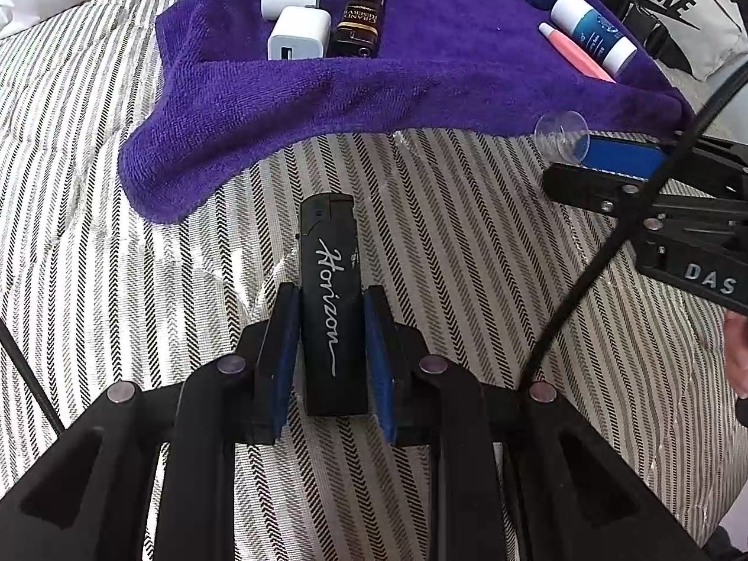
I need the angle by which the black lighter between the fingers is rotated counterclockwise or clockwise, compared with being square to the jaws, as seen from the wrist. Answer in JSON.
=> {"direction": "counterclockwise", "degrees": 4}
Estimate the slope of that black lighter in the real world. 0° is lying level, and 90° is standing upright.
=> 5°
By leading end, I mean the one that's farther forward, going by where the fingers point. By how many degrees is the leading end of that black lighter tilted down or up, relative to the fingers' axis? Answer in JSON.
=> {"direction": "up", "degrees": 51}
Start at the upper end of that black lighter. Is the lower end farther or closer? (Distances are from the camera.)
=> Closer
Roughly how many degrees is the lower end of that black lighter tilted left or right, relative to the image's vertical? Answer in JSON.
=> {"direction": "right", "degrees": 3}
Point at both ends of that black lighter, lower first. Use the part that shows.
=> (x=337, y=416) and (x=326, y=193)
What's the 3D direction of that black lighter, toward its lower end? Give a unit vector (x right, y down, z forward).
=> x=0.08, y=0.98, z=-0.19
